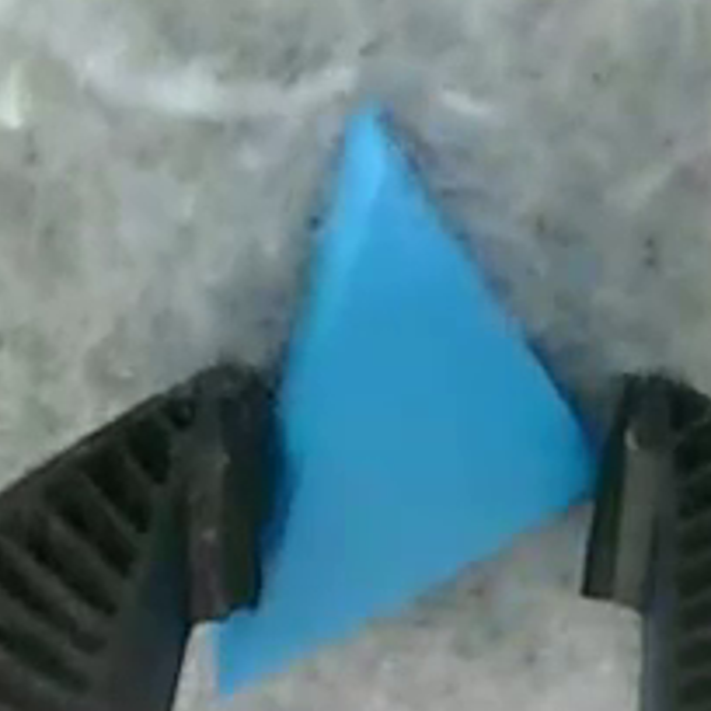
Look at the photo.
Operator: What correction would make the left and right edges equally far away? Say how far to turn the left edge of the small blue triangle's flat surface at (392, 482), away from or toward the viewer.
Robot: turn it 6 degrees away from the viewer
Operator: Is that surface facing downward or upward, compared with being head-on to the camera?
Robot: down
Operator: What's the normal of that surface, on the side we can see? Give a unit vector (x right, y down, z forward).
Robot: (0.07, 0.45, -0.89)
